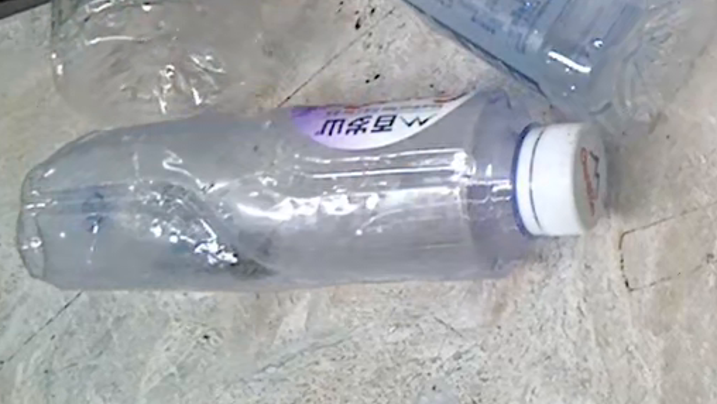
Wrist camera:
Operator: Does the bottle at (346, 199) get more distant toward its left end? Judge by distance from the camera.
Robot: Yep.
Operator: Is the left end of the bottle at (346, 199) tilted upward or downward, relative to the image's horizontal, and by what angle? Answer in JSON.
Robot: {"direction": "down", "degrees": 4}
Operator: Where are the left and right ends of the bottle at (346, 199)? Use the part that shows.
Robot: (18, 223) and (606, 181)
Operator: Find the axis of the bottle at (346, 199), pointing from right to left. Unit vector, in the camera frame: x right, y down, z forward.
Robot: (-0.86, 0.01, 0.51)
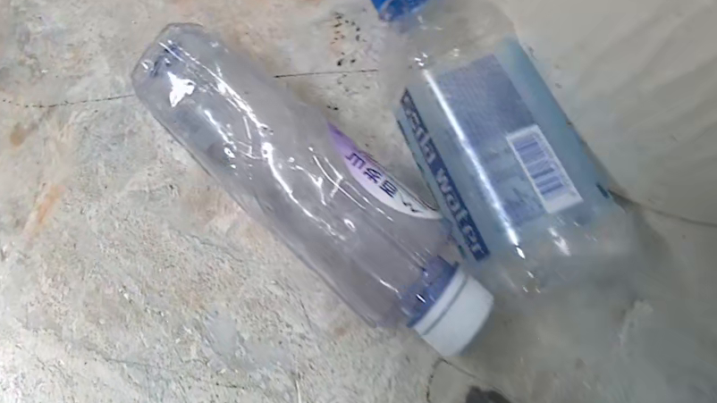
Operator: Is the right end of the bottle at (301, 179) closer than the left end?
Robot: Yep.
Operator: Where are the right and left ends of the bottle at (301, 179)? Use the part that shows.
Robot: (472, 339) and (153, 41)
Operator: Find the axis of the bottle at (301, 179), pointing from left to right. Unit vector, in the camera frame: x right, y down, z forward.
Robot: (0.75, 0.65, -0.08)
